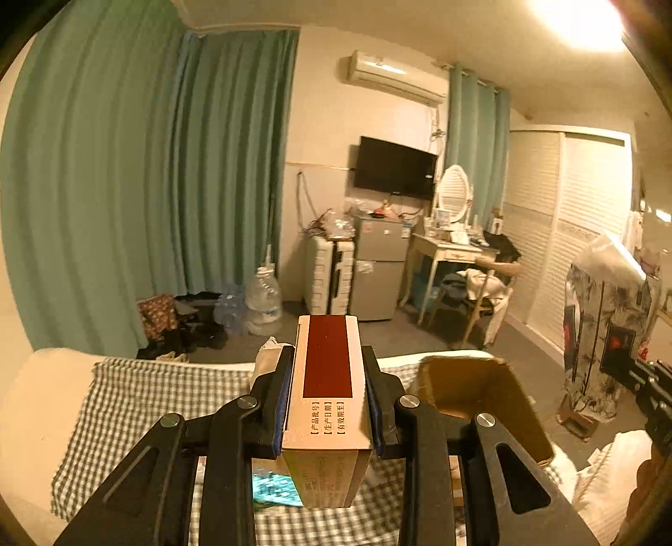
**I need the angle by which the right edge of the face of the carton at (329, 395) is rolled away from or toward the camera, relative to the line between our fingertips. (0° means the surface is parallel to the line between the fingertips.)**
3° toward the camera.

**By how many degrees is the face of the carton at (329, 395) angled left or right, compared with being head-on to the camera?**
2° left.

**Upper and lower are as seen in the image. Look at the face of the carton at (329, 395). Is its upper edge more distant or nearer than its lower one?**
More distant.

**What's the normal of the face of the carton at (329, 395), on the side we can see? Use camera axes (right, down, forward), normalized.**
(-0.02, -0.88, -0.47)

